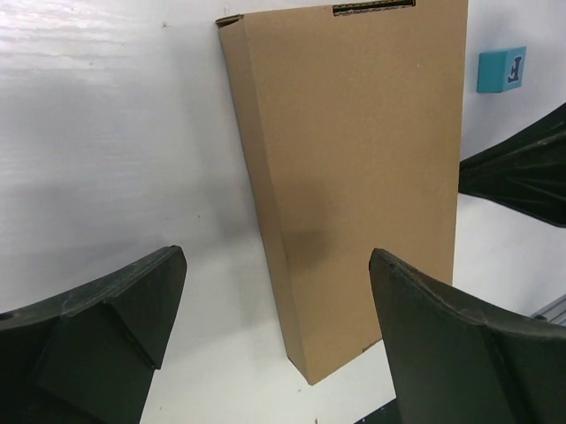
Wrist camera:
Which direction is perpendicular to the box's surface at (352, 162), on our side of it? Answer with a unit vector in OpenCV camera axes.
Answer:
[0.51, 0.30, -0.81]
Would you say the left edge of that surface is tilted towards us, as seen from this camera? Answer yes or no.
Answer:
Yes.
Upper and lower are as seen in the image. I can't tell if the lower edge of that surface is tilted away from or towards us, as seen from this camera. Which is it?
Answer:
Away.
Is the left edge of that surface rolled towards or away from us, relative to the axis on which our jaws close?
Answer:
Towards.
